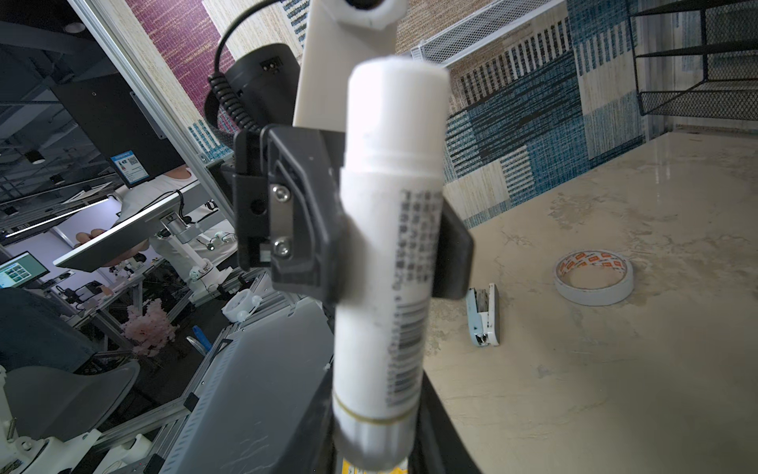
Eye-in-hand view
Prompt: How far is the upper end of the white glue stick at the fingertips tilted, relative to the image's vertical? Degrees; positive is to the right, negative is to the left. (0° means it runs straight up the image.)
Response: 4

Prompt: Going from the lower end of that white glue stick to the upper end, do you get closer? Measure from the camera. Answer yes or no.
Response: yes

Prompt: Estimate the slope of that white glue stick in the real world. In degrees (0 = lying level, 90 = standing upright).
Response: 57 deg

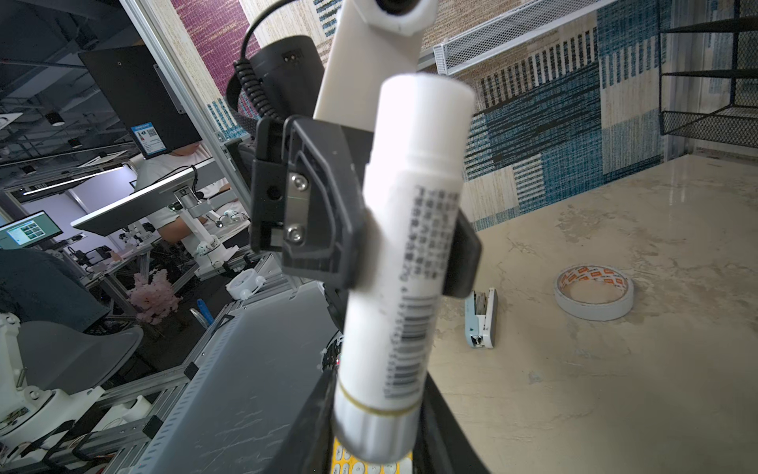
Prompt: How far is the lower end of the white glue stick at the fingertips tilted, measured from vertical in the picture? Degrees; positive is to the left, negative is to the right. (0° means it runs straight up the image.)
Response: 10

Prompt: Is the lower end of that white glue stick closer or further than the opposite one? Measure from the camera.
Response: further

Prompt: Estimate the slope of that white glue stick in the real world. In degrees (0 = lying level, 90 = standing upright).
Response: 54 deg

